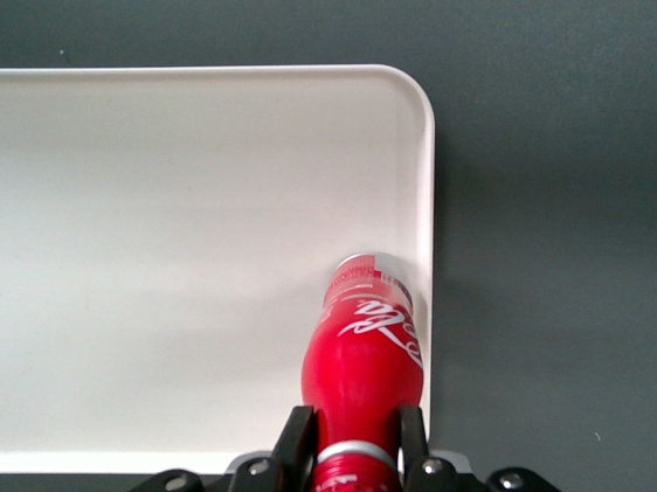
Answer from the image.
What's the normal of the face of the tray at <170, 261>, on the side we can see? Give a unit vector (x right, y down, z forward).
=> [-0.10, 0.15, -0.98]
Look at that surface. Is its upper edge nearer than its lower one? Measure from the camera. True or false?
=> True
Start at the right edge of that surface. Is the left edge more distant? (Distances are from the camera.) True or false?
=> True
